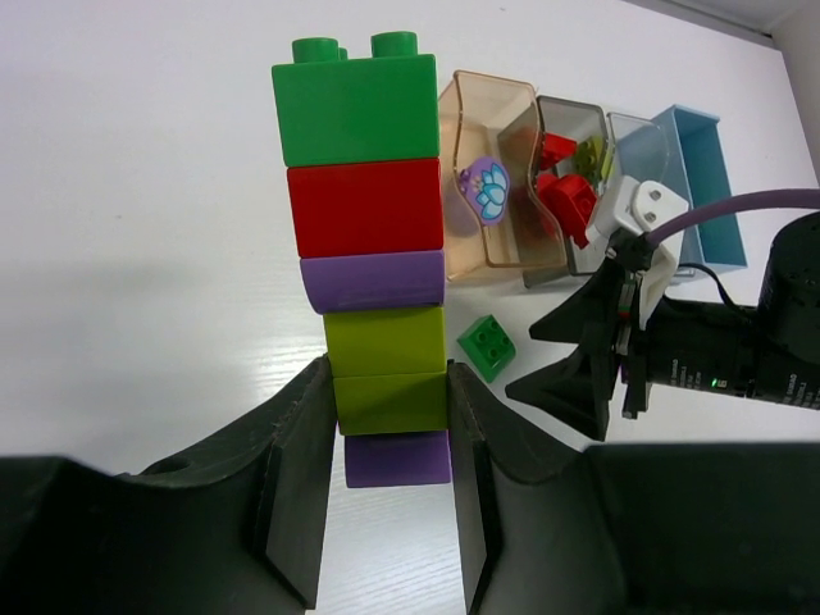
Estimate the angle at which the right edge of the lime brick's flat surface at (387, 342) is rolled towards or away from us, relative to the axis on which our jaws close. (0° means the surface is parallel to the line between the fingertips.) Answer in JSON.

{"direction": "none", "degrees": 0}

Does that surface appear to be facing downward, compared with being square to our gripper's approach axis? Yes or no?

No

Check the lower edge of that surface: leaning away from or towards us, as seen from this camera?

Away

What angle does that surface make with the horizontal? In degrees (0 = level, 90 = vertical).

46°

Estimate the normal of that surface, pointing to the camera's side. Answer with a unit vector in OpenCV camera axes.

(-0.01, 0.44, -0.90)

